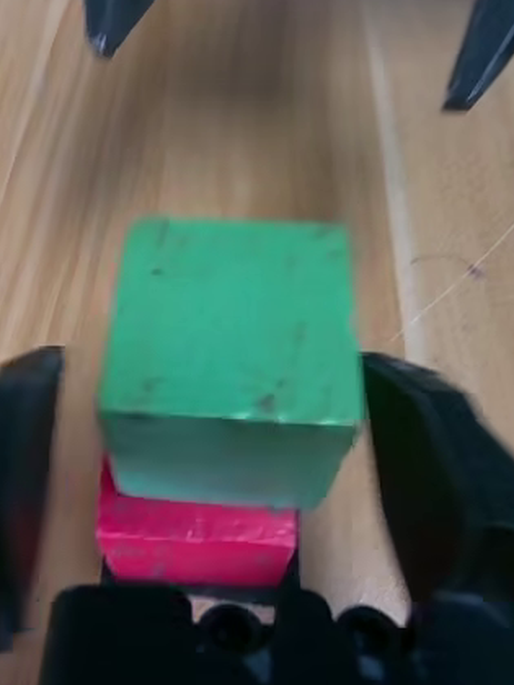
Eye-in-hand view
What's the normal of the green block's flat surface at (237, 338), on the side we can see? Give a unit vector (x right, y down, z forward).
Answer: [0.06, -0.55, -0.83]
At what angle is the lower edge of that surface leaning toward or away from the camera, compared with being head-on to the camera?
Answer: 34 deg toward the camera
